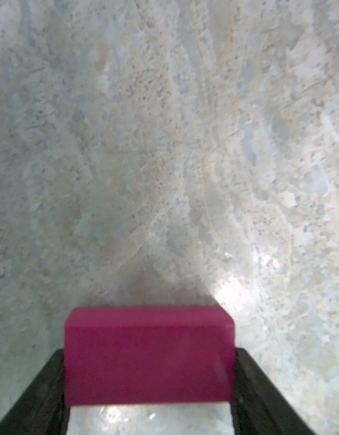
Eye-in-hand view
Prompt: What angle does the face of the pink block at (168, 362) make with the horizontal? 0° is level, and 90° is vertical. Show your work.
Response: Normal (right, down, forward): [0.15, -0.03, -0.99]
Up: [0.09, 0.03, -1.00]
Result: 4°

